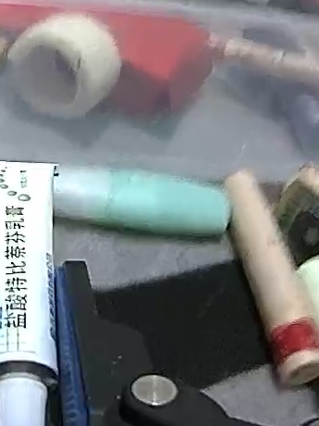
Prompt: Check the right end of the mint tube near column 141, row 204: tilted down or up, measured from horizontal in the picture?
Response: Down.

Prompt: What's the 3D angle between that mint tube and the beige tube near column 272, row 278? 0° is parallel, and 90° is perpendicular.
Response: 88°.

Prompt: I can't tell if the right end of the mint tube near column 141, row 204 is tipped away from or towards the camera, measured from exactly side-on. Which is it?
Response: Away.

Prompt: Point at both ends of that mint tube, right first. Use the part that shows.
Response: column 230, row 218 and column 51, row 190

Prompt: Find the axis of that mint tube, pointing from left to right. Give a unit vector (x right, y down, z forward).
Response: x=0.93, y=0.15, z=0.34

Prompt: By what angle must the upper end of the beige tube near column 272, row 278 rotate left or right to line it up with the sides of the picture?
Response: Turn it 21° right.

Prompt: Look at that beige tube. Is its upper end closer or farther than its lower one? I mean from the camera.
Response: Farther.

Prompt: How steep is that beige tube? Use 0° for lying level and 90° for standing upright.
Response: 2°.

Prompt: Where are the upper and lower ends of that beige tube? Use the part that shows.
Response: column 231, row 175 and column 309, row 382

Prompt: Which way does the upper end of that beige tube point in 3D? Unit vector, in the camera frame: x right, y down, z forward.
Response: x=-0.19, y=-0.70, z=0.69

